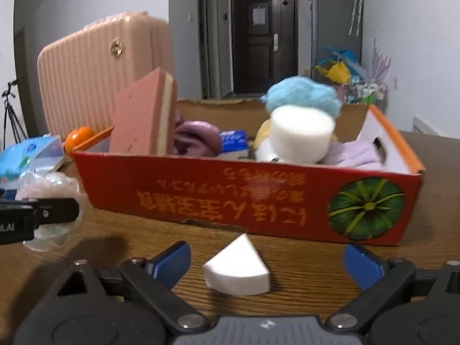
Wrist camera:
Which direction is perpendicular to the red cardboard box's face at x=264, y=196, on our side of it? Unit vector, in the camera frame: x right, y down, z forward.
(-0.30, 0.51, -0.81)

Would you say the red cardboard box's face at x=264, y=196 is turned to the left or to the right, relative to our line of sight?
left

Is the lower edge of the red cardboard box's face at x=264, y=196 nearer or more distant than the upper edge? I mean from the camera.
more distant

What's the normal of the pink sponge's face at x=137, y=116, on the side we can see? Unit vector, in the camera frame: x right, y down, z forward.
(-0.53, -0.24, -0.81)

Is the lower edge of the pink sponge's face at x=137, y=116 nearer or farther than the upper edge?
nearer

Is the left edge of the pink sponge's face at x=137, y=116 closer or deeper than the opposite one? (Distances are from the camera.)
deeper

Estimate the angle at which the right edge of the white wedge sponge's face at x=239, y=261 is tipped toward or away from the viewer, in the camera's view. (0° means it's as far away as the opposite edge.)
8 deg toward

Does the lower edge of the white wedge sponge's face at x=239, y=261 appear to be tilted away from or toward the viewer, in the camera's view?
toward

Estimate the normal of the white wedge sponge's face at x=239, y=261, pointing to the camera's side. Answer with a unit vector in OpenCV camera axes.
(-0.11, -0.87, -0.48)

